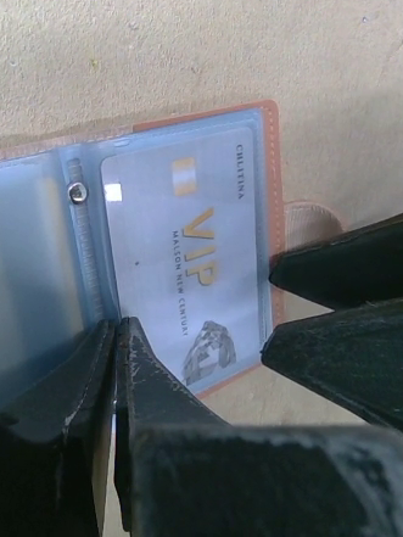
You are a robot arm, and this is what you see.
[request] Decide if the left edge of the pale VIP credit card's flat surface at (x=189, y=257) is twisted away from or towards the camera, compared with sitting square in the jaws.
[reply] Towards.
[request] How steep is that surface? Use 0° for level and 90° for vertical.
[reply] 2 deg.
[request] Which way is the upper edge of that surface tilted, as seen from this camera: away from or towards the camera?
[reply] Towards.
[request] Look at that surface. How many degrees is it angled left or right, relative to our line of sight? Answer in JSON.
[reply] {"direction": "right", "degrees": 39}
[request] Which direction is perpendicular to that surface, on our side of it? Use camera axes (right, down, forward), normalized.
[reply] [0.63, 0.26, -0.74]
